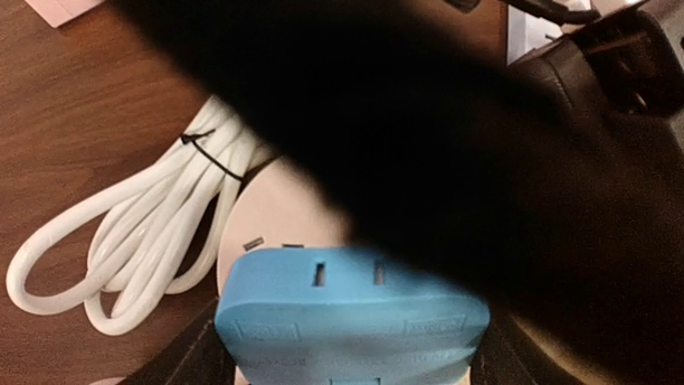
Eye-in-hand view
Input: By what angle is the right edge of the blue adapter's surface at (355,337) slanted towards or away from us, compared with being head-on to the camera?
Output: Away by 5 degrees
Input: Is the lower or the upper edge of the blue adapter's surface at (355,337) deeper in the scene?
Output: Lower
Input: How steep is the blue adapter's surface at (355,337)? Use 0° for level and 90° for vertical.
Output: 32 degrees
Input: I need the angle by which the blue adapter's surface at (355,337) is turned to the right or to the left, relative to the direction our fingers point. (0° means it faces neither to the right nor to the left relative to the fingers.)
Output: Right by 3 degrees
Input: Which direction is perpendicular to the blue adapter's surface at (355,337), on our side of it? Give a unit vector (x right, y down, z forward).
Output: [0.03, 0.43, -0.90]
